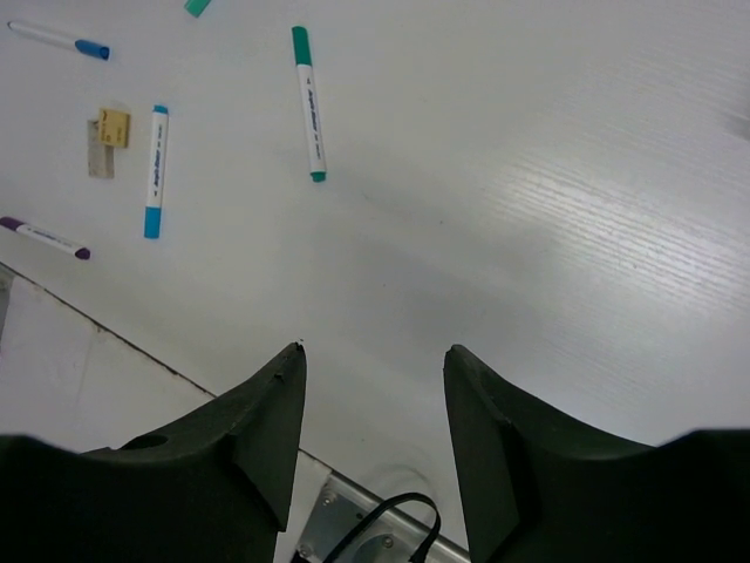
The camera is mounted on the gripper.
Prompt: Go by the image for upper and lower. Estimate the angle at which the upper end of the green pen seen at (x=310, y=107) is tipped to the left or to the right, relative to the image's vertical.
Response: to the left by 8 deg

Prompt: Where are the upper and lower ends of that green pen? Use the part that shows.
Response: (x=298, y=26) and (x=320, y=181)

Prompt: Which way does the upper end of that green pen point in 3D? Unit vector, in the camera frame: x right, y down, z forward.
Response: [-0.13, -0.99, -0.06]

